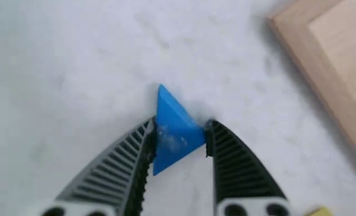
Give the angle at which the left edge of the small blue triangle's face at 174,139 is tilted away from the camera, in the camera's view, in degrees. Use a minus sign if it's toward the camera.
5
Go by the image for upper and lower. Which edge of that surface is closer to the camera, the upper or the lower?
Upper.
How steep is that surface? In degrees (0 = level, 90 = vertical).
6°.
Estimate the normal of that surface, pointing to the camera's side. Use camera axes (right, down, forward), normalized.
x=-0.07, y=0.36, z=-0.93
